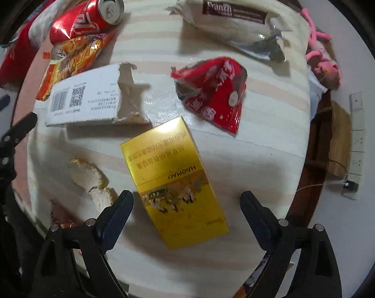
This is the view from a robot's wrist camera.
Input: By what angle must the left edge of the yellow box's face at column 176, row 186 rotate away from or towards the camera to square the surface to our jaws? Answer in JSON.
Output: {"turn": "towards", "degrees": 1}
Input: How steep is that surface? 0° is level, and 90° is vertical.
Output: 3°
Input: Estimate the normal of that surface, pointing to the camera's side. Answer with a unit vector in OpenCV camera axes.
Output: [-0.01, -0.01, -1.00]
